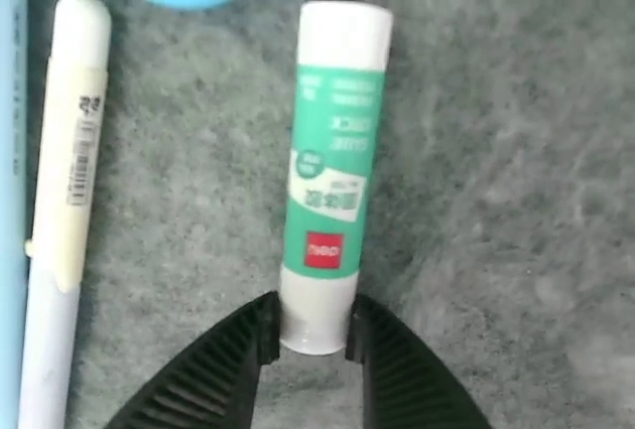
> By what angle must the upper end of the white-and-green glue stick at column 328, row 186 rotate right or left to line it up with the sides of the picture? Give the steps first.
Ends: upper column 347, row 1; lower column 310, row 355
Result: turn it 6° left
